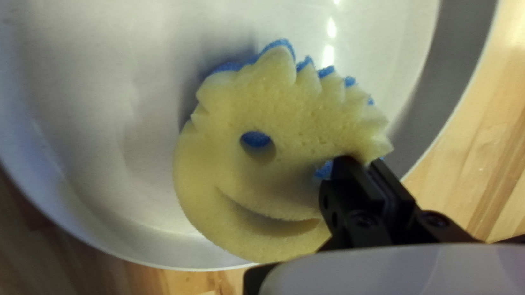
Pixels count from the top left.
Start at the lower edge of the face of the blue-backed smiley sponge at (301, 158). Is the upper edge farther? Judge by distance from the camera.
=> no
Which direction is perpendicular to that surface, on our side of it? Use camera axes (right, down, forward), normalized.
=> (-0.10, 0.40, -0.91)
